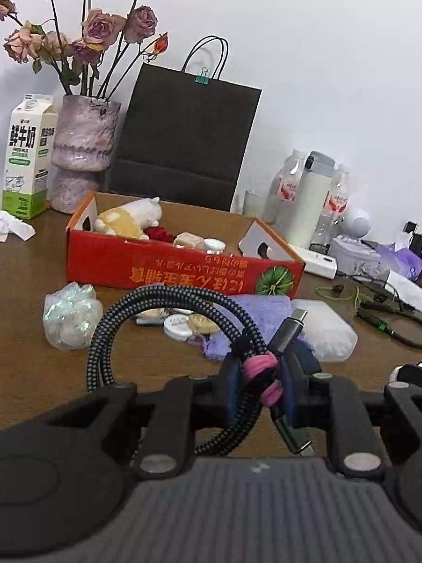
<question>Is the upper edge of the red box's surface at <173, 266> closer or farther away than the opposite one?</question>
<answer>Closer.</answer>
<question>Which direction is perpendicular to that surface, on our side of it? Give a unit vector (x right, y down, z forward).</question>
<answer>x=0.18, y=0.49, z=-0.86</answer>
